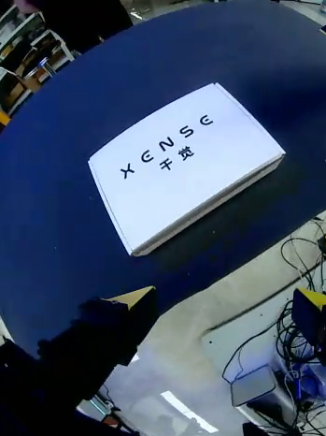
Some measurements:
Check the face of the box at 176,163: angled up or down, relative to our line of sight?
up

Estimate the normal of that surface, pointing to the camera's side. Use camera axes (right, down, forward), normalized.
(-0.28, -0.17, -0.95)

